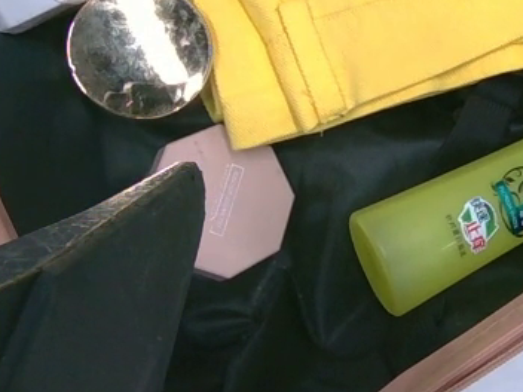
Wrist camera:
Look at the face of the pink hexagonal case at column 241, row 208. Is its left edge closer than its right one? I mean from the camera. Yes
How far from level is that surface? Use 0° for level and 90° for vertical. 25 deg
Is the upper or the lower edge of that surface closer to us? Lower
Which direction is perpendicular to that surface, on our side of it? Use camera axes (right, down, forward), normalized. (0.39, -0.16, -0.91)
